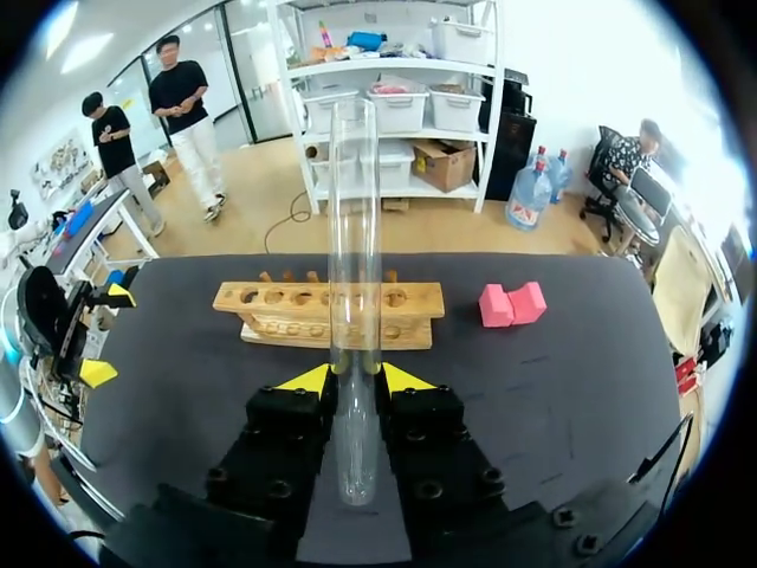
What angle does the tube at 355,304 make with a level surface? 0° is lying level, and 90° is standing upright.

36 degrees

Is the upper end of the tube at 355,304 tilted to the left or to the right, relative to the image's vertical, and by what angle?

to the left by 1 degree

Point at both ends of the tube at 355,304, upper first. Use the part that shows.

354,99 and 359,505

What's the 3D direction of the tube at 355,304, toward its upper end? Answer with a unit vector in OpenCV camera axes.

(-0.01, -1.00, 0.00)

